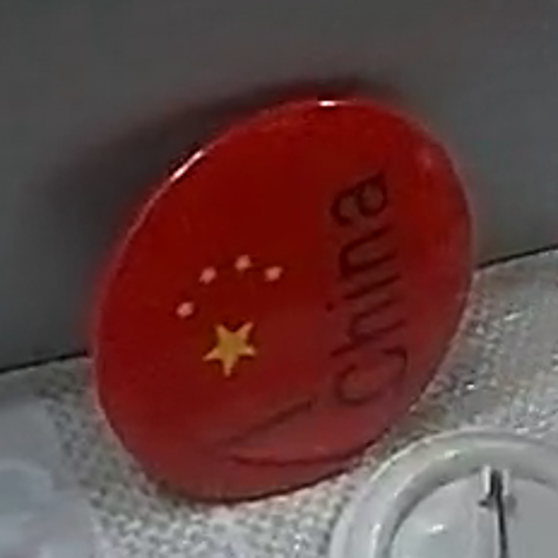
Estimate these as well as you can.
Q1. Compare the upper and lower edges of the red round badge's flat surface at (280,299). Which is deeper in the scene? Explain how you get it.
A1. Normal (right, down, forward): [0.47, 0.41, -0.78]
Result: lower

